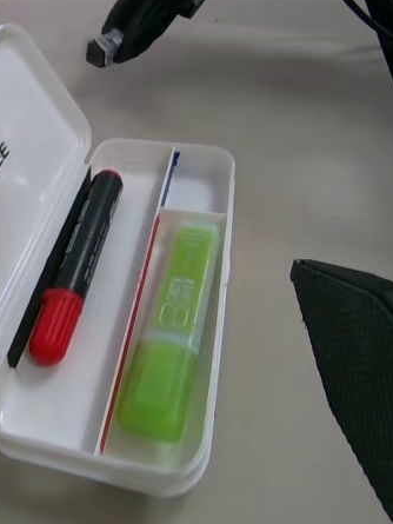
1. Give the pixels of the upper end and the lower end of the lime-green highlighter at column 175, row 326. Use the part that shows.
column 201, row 222 and column 146, row 437
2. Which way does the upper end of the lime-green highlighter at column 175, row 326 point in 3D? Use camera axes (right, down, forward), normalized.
(0.18, -0.73, 0.66)
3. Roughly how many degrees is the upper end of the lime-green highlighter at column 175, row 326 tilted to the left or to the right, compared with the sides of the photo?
To the right by 14°
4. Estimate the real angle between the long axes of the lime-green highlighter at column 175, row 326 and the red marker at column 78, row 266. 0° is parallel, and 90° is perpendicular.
4°
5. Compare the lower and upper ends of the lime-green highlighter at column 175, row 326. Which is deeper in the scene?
The upper end
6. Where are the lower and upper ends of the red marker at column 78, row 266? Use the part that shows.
column 42, row 364 and column 112, row 170
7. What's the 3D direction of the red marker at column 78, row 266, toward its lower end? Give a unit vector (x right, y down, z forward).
(-0.11, 0.75, -0.65)
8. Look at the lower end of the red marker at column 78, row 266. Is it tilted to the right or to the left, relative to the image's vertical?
To the left
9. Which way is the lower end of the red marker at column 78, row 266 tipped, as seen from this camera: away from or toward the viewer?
Toward the viewer
